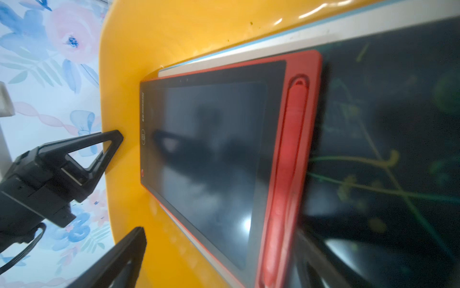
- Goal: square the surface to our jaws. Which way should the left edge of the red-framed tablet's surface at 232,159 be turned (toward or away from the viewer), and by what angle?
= Turn it toward the viewer by 45 deg
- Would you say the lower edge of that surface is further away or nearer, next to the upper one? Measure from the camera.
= Further away
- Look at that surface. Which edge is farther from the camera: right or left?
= The left edge
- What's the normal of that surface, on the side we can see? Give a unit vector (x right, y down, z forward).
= (-0.68, 0.07, -0.73)
